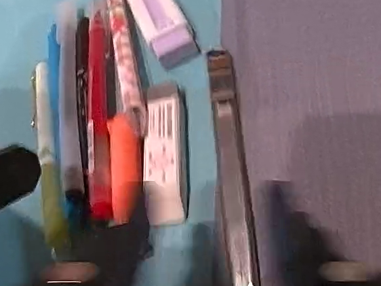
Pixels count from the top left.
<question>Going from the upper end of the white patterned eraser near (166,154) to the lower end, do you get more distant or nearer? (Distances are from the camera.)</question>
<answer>Nearer</answer>
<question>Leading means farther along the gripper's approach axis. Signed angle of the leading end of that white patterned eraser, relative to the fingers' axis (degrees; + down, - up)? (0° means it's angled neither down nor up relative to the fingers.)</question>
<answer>-41</answer>
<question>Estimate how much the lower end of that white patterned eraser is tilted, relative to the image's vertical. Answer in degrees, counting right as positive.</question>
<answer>1</answer>
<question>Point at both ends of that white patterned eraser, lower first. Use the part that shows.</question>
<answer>(168,225) and (165,83)</answer>
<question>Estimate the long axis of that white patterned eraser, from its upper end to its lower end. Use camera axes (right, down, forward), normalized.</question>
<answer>[0.05, 0.90, -0.44]</answer>
